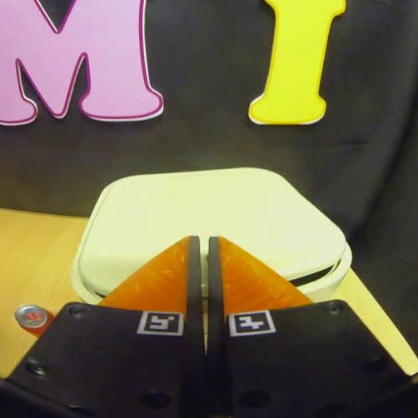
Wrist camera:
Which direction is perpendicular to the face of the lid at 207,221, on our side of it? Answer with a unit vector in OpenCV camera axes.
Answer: (-0.03, -0.83, -0.56)
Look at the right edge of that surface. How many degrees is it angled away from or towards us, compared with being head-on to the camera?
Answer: 3° towards
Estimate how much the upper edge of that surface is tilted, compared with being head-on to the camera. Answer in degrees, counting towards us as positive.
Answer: -53
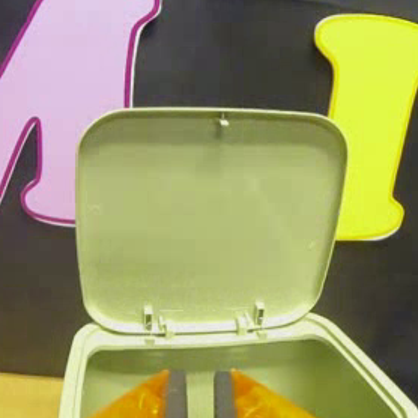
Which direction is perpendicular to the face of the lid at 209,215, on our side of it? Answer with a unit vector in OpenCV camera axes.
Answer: (0.16, 0.35, -0.92)
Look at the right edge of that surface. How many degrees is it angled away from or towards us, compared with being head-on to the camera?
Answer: 10° away
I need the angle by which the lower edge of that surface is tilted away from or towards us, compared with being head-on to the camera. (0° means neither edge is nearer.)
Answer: 22° away
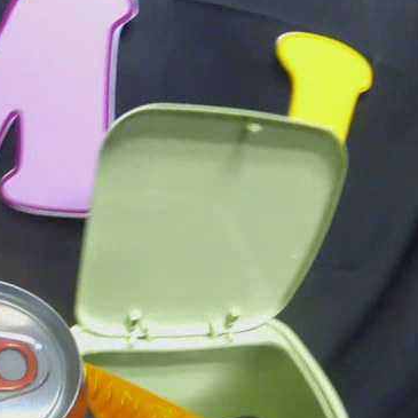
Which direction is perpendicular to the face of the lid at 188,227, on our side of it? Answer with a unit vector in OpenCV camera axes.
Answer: (0.36, 0.43, -0.83)
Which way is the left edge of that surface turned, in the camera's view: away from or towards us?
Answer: towards
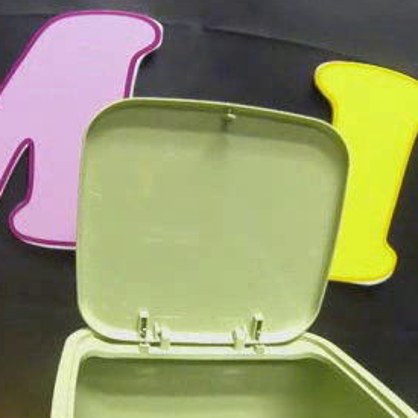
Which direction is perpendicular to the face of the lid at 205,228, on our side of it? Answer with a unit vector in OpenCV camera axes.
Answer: (0.20, 0.17, -0.96)
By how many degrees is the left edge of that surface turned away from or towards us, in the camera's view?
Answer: 11° towards
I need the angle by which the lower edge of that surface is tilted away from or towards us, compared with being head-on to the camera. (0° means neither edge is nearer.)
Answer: 13° away
